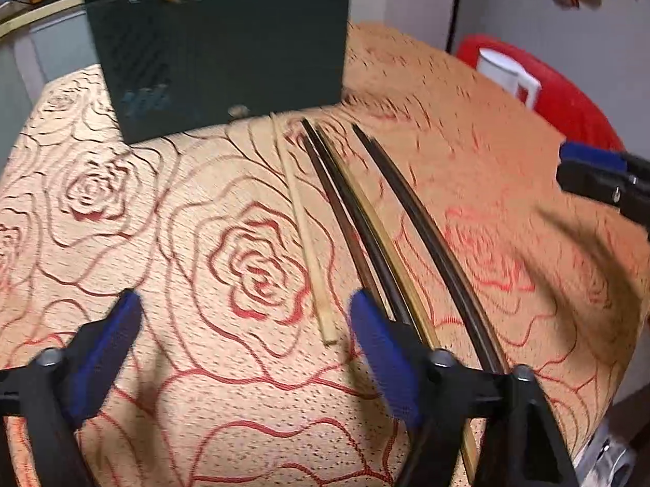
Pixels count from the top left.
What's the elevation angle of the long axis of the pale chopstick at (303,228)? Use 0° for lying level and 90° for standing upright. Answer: 0°
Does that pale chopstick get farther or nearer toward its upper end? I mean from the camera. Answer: farther
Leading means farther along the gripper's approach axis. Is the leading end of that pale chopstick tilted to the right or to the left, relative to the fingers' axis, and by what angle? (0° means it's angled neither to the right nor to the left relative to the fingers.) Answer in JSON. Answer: {"direction": "left", "degrees": 5}
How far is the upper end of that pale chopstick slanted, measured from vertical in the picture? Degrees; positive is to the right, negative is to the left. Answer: -14
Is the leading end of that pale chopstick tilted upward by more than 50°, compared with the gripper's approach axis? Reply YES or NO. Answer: NO
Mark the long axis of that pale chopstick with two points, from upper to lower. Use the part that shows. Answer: (271,113) and (331,344)
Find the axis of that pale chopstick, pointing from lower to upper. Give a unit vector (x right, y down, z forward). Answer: x=-0.24, y=-0.78, z=0.58
